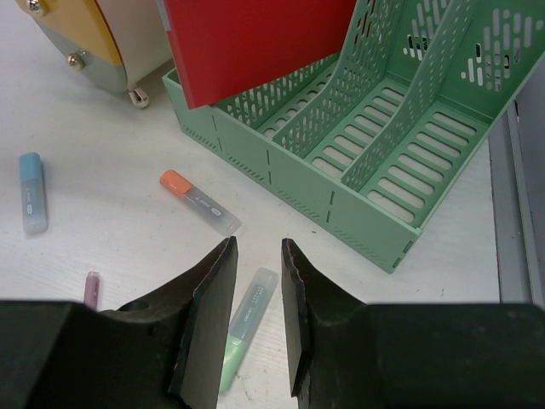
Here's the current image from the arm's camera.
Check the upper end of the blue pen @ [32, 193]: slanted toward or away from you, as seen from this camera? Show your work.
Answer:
Ends: upper [28, 152]; lower [36, 234]
Axis, lower to upper (right, down, forward): (-0.38, -0.82, 0.42)
Result: away from me
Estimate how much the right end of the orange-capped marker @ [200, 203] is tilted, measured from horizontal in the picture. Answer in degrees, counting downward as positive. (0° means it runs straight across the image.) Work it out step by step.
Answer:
Ends: right [235, 231]; left [163, 173]
Result: 39
